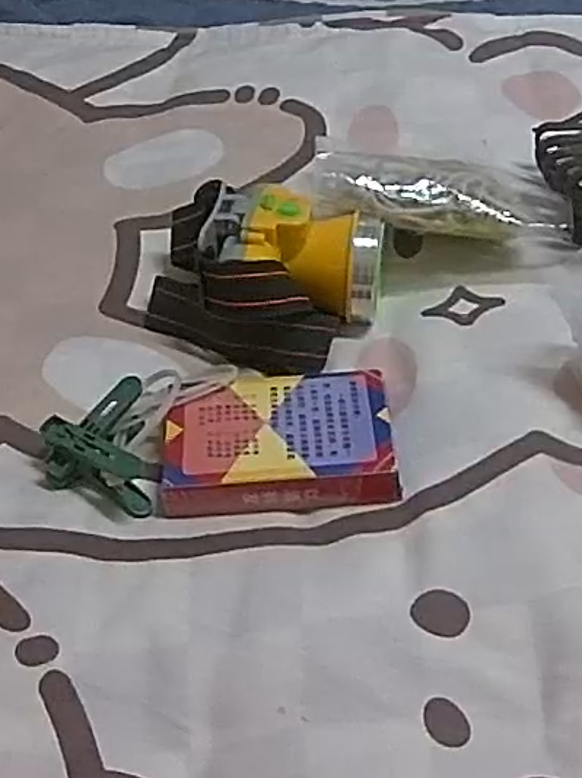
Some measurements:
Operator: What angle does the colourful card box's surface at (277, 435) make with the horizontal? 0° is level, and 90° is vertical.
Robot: 7 deg
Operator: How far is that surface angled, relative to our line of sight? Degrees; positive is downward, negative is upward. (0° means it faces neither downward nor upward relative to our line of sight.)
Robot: -45
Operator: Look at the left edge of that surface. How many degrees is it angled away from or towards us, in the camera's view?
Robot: away by 6 deg
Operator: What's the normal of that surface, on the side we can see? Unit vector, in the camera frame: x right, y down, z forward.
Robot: x=-0.06, y=-0.74, z=-0.67
